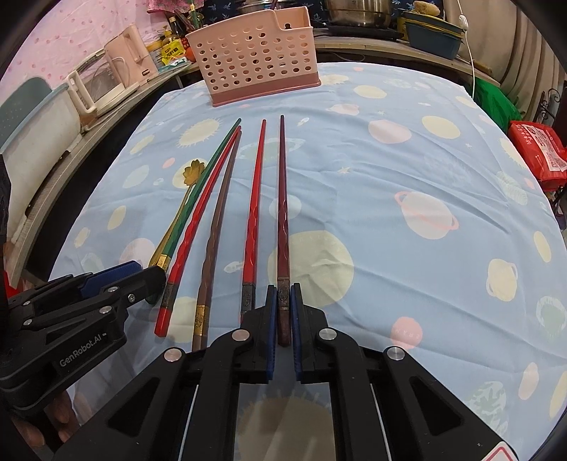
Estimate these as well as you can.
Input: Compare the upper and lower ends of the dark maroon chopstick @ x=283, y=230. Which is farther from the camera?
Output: The upper end.
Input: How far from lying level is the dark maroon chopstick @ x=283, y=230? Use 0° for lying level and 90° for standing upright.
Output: 1°.
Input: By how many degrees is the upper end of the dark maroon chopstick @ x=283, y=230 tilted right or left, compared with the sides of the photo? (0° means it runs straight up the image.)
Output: 0°.
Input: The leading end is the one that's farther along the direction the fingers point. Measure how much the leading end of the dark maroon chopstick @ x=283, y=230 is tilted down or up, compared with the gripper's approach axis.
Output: 43° up.
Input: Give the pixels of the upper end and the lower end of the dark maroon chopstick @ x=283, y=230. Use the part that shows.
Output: x=282, y=115 and x=284, y=346
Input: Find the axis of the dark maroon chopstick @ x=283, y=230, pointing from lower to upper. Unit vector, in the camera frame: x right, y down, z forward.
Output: x=-0.01, y=-0.82, z=0.57
